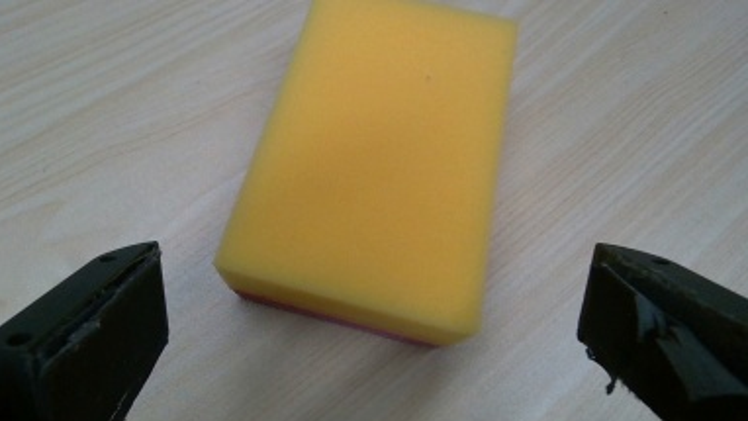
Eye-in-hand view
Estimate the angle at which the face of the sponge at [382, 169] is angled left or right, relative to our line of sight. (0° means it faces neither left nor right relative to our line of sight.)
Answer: 8° right.
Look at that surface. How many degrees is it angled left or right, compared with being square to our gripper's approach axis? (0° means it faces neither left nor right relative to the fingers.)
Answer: 1° right.
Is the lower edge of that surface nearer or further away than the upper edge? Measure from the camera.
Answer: Nearer.
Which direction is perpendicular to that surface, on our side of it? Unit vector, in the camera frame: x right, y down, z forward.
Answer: (0.11, -0.41, -0.91)
